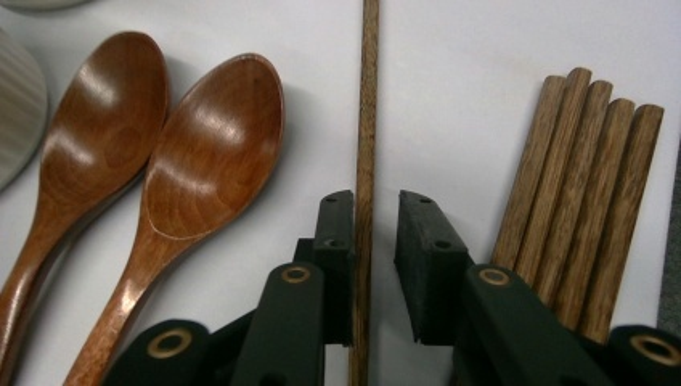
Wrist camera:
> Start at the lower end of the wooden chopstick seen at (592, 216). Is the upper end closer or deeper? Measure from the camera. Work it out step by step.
Ends: upper (623, 100); lower (562, 325)
Axis, lower to upper (right, down, forward): [0.41, -0.88, 0.23]
Result: Deeper.
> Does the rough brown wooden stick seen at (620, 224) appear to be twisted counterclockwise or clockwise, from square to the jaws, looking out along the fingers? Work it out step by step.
Ends: upper (652, 105); lower (590, 338)
Axis, lower to upper (right, down, forward): [0.44, -0.87, 0.25]
Fingers: [-0.01, -0.31, 0.95]
Result: CW.
